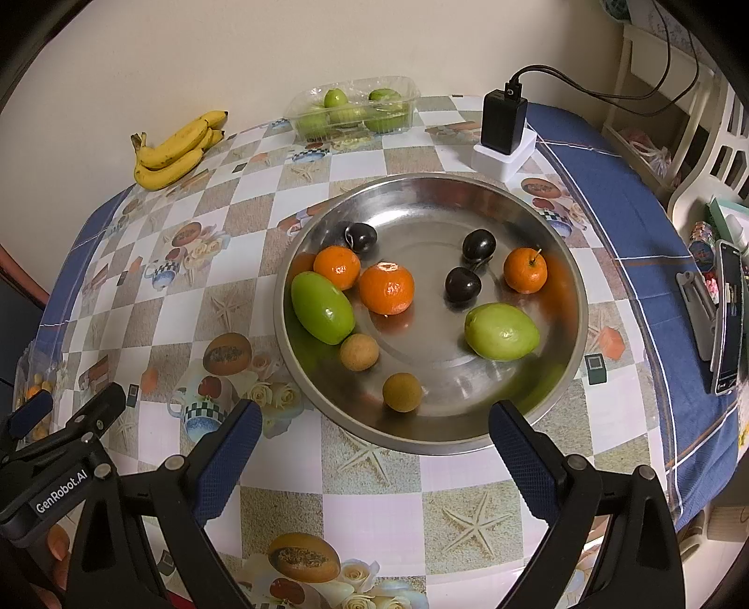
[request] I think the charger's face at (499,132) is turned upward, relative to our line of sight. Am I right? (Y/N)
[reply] N
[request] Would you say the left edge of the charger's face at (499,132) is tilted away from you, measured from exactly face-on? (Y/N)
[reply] Y
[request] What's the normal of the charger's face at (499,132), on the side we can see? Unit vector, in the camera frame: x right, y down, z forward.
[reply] [-0.59, 0.75, -0.28]
